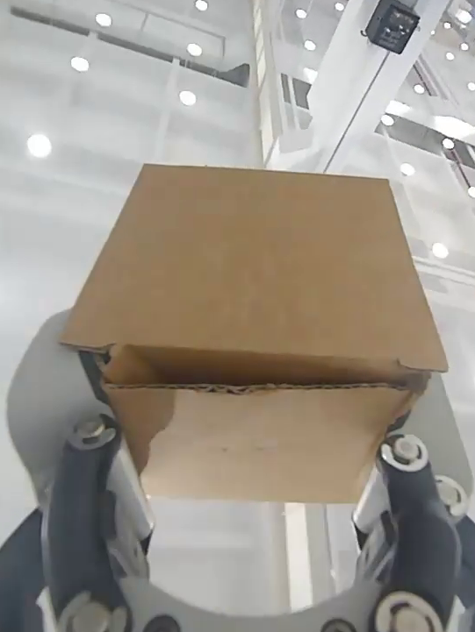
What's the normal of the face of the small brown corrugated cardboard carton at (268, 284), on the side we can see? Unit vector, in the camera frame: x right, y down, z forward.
[0.02, -0.69, -0.73]

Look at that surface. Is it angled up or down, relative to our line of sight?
up

